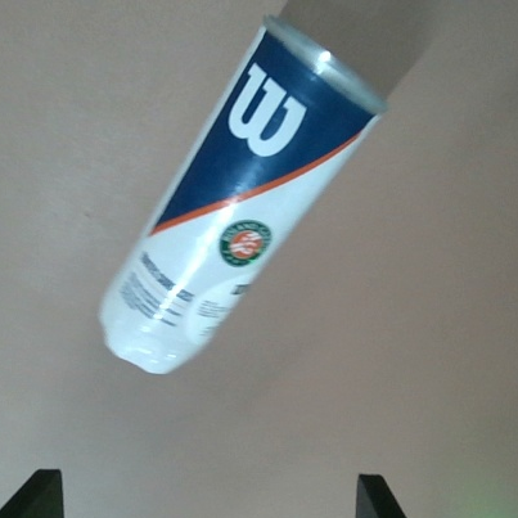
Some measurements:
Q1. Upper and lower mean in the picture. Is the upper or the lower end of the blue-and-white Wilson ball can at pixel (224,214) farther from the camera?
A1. The lower end

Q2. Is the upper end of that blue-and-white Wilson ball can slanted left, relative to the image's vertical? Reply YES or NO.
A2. NO

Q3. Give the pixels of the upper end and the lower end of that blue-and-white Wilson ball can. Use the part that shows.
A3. (326,50) and (133,364)

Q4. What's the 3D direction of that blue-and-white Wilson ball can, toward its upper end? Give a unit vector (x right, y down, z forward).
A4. x=0.52, y=-0.75, z=-0.41

